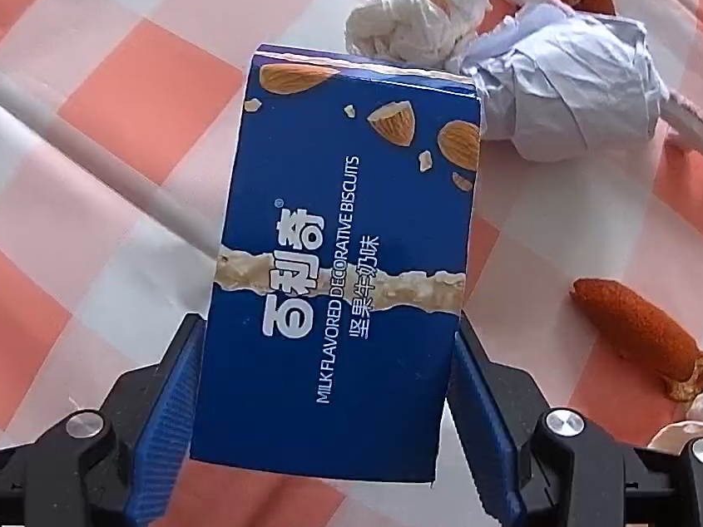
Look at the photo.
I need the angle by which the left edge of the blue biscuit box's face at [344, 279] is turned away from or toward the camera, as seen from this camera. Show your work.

Normal (right, down, forward): [0.10, -0.03, -0.99]
Result: Toward by 5 deg.

